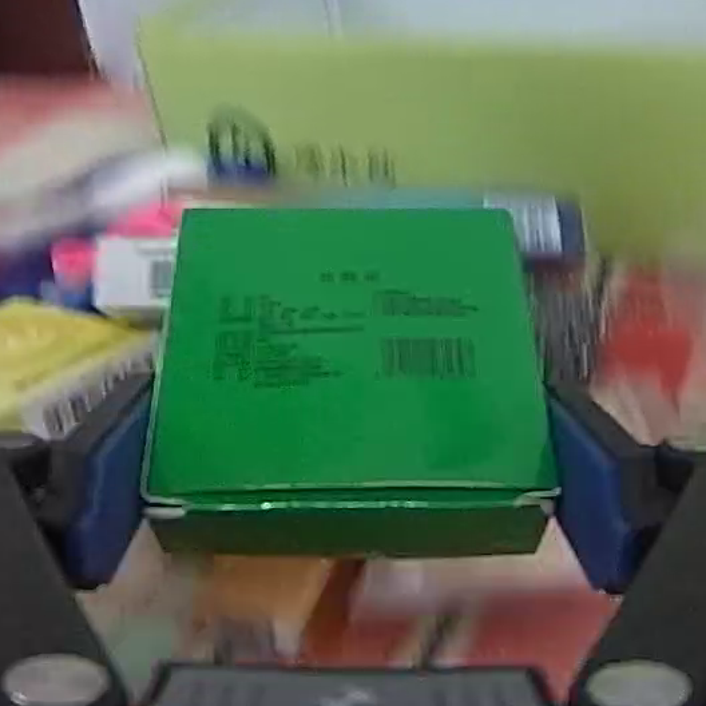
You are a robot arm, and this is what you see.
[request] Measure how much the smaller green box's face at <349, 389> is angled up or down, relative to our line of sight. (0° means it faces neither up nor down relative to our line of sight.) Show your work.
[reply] Normal (right, down, forward): (-0.03, -0.61, -0.79)
Result: 36° up.
